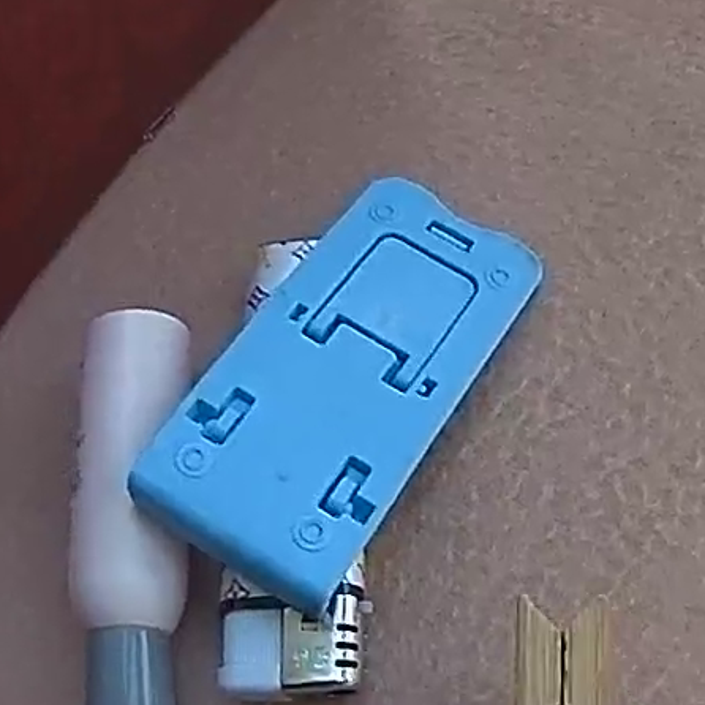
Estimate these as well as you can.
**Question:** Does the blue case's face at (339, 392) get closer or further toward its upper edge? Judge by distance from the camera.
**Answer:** further

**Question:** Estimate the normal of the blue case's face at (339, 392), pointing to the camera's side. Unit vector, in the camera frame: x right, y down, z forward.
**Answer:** x=0.11, y=-0.53, z=-0.84

